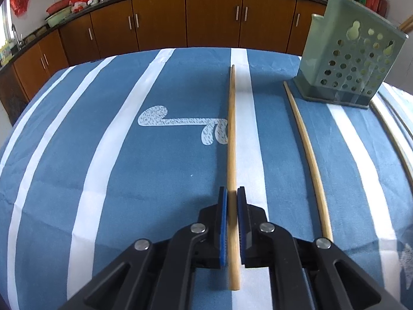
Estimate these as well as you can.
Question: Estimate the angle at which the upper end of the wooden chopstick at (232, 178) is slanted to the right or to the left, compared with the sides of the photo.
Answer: 0 degrees

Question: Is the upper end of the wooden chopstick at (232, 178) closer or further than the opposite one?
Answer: further

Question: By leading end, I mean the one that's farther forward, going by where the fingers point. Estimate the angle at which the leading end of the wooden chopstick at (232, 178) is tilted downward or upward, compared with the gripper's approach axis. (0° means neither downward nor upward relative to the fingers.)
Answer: upward by 35 degrees

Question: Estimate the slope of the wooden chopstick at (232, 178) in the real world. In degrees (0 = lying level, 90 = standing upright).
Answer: 2 degrees

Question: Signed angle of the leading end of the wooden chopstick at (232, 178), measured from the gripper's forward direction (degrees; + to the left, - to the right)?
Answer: 0

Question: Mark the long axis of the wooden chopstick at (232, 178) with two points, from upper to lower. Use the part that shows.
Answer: (231, 65) and (233, 290)

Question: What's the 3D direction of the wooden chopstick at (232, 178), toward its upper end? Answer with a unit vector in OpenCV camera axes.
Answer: x=0.08, y=-0.80, z=0.60

